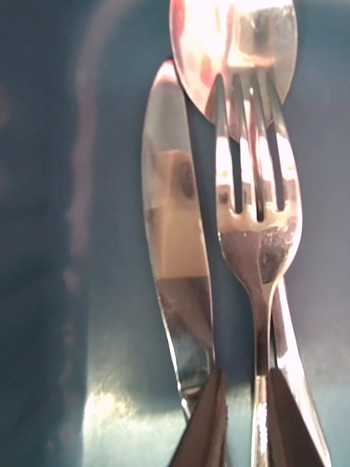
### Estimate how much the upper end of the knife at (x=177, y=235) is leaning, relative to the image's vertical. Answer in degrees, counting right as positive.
-7

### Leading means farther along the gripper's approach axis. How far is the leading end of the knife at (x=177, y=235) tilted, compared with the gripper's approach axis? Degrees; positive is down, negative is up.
-70

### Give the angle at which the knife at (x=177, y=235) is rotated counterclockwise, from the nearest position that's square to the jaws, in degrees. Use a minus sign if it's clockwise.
6

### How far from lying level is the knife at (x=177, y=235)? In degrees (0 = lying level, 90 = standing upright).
2 degrees.

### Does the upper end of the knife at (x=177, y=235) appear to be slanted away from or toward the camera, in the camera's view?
Toward the camera.

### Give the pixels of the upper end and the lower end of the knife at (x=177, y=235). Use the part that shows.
(x=156, y=60) and (x=199, y=417)

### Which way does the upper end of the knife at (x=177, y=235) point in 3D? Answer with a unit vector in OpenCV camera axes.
x=-0.13, y=-0.98, z=-0.15

